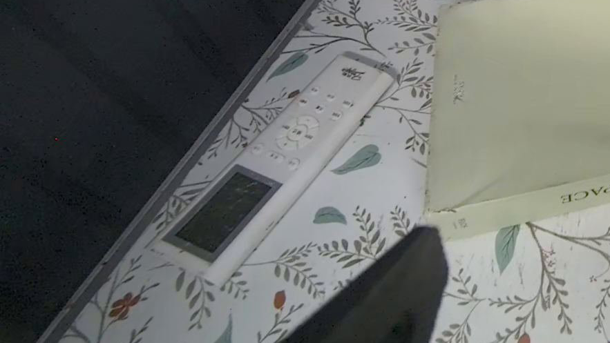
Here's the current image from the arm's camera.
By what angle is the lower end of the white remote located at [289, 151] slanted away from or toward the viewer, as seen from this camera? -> Toward the viewer by 10°.
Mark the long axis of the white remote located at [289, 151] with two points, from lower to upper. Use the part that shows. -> [181, 267] and [372, 61]
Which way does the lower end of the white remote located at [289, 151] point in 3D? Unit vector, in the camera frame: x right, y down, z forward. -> x=-0.60, y=0.78, z=-0.16
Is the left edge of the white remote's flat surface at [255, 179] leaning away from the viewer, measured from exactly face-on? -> Yep.
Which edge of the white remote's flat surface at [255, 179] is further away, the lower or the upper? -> The upper edge.
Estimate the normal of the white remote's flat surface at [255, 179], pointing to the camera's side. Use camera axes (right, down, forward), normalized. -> x=-0.37, y=-0.45, z=-0.81
